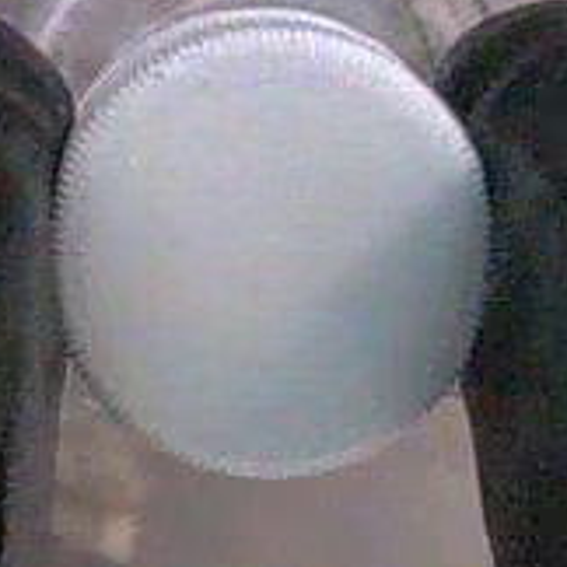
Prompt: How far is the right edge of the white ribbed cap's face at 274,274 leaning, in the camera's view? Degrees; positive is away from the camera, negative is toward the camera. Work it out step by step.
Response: Normal (right, down, forward): [0.06, 0.36, -0.93]
Result: 4

